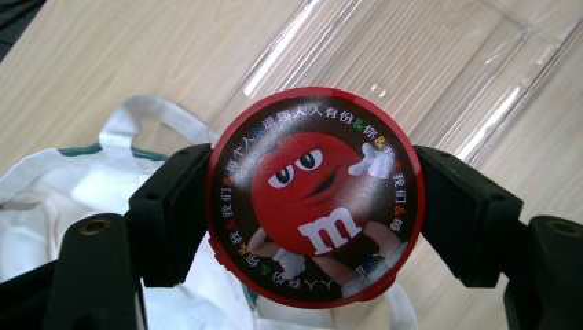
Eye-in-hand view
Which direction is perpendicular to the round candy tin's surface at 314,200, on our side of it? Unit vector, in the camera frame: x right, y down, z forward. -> [-0.03, -0.01, -1.00]
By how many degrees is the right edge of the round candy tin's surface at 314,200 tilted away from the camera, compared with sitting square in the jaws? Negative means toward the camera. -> -2
